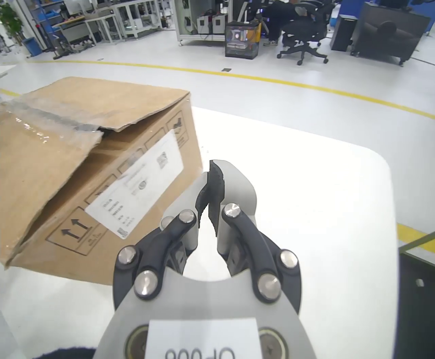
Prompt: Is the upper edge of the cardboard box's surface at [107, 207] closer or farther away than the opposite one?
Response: closer

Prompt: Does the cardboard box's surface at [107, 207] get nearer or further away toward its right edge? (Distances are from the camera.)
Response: further away

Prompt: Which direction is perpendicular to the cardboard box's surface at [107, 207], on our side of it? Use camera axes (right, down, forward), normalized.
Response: (0.88, 0.34, -0.33)

